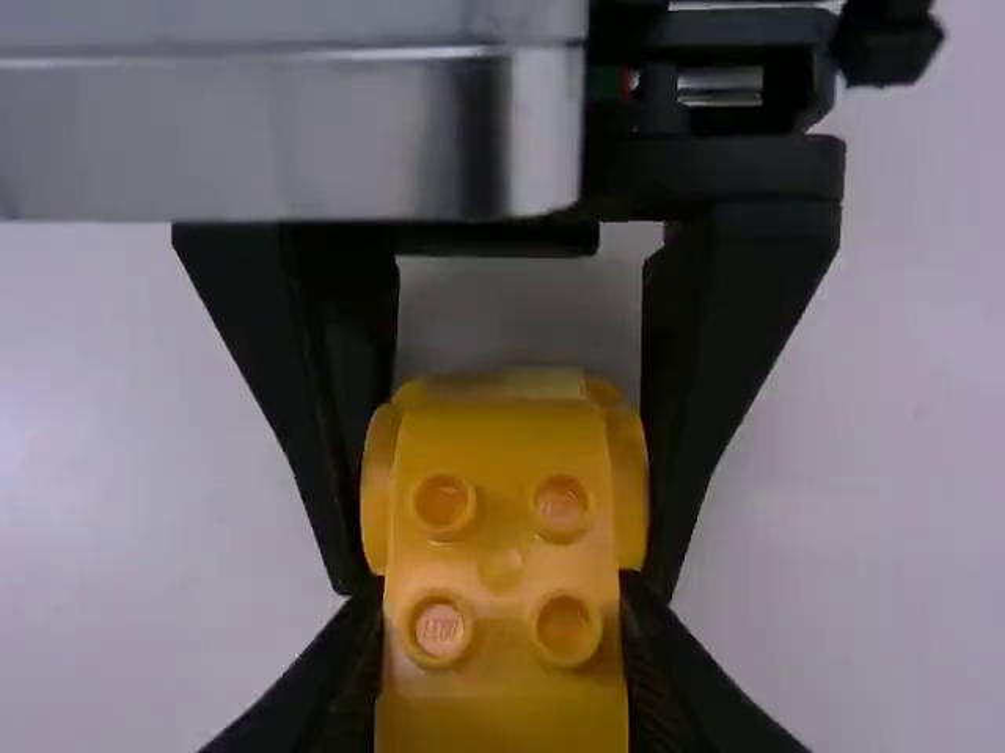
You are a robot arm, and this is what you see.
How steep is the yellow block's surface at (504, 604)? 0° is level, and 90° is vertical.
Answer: 4°
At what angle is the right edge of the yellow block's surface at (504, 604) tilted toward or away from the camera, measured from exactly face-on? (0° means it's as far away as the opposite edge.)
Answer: 0°
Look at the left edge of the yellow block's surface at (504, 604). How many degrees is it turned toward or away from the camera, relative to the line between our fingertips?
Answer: 0°
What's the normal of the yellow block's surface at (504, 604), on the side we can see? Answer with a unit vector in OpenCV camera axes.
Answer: x=-0.01, y=-0.40, z=-0.92
